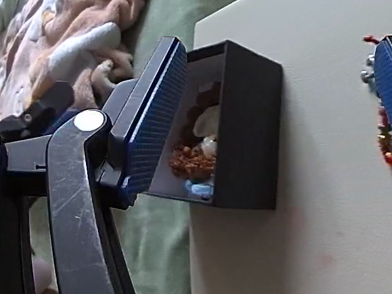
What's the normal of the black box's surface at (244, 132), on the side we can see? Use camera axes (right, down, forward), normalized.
x=0.63, y=-0.02, z=-0.77
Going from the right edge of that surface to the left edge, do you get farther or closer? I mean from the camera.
Closer.
